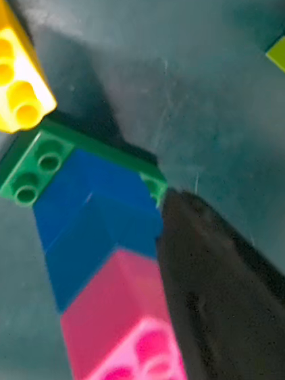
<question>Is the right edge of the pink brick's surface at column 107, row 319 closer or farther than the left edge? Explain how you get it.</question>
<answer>Normal (right, down, forward): x=-0.64, y=-0.28, z=-0.71
Result: Closer</answer>
